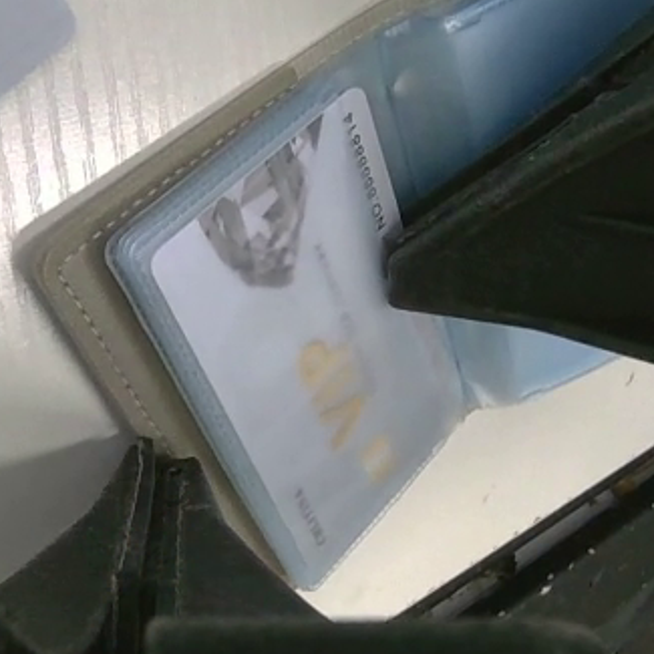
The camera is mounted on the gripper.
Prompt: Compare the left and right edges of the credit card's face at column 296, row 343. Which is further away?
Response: right

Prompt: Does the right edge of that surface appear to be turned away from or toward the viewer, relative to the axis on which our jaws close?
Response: away

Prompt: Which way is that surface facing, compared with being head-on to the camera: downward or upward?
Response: down

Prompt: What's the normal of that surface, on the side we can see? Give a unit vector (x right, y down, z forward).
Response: x=0.67, y=0.25, z=-0.70

